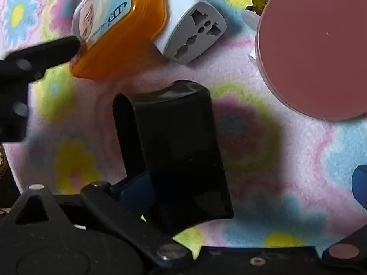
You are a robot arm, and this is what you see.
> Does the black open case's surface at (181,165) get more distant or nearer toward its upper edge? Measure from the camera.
nearer
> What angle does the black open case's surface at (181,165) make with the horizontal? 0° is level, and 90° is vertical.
32 degrees
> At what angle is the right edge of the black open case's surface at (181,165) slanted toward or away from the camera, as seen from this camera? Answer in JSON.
{"direction": "away", "degrees": 2}
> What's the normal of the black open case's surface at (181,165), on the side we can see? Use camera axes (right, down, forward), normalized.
(0.04, 0.25, -0.97)
